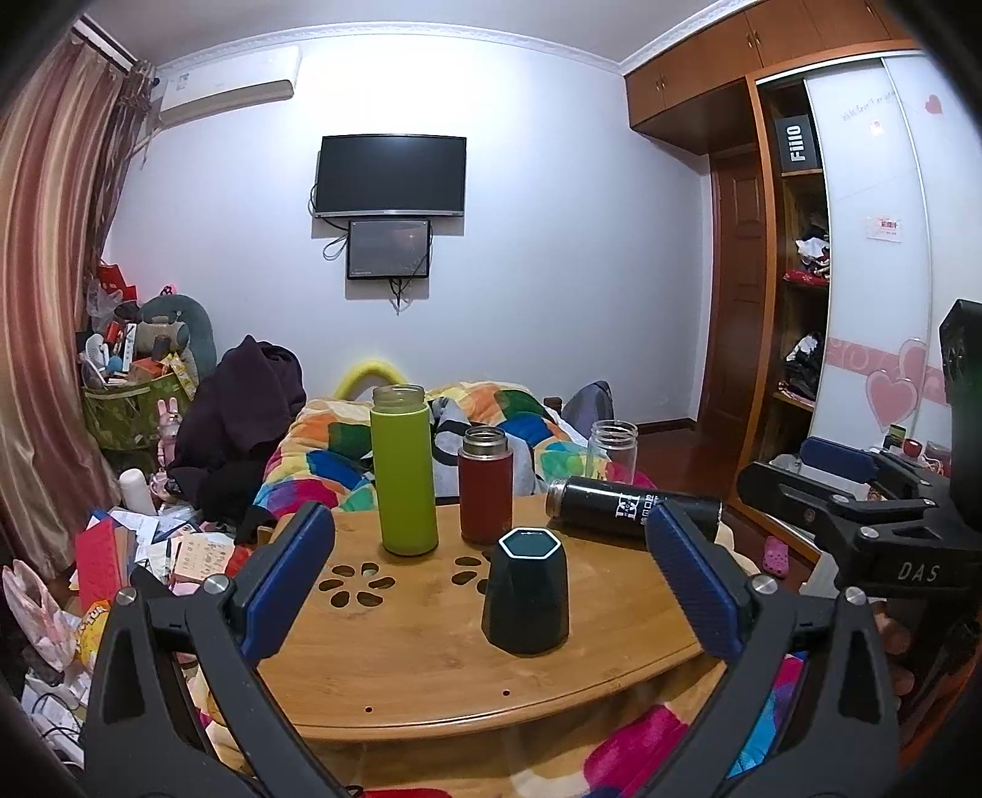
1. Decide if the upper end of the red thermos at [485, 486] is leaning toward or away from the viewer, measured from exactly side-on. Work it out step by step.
Ends: upper [484, 425]; lower [487, 547]
Axis, lower to upper (right, down, forward): (-0.01, -0.99, -0.14)
Result: Toward.
